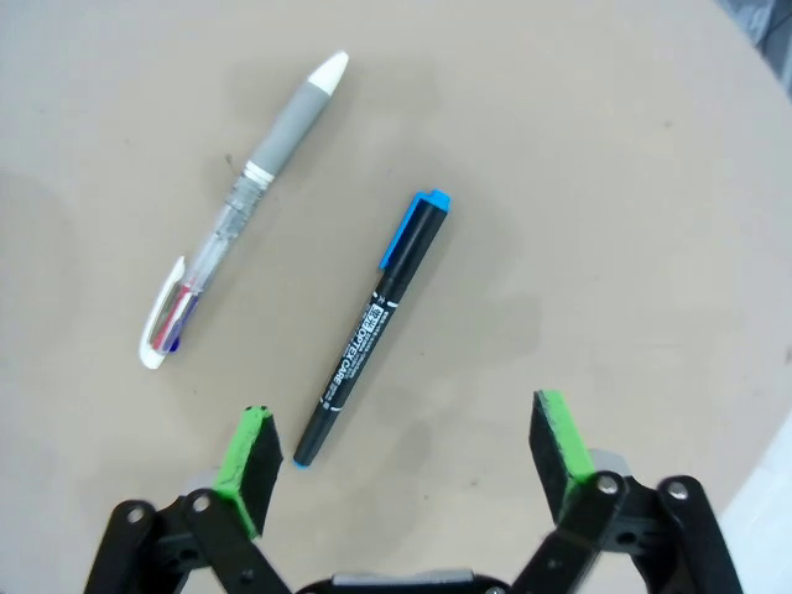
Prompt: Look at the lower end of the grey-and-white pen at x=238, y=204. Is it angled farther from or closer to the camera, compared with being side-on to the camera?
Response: farther

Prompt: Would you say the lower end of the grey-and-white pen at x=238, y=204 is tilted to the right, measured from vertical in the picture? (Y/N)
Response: N

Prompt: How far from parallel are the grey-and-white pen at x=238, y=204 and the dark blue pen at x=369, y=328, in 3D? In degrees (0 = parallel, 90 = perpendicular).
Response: 11 deg

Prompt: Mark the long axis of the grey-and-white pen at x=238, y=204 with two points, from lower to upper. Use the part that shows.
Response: x=145, y=365 and x=348, y=55

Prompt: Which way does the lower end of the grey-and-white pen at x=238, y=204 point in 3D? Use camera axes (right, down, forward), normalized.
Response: x=-0.60, y=0.78, z=0.15

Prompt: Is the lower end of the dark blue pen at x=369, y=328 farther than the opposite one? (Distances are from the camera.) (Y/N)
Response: Y

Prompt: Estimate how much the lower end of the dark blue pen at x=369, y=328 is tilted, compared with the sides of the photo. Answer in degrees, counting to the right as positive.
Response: -26

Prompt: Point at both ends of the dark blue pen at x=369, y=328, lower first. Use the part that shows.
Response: x=302, y=467 and x=437, y=190

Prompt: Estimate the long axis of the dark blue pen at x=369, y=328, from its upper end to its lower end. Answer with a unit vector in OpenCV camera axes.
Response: x=-0.44, y=0.88, z=0.21

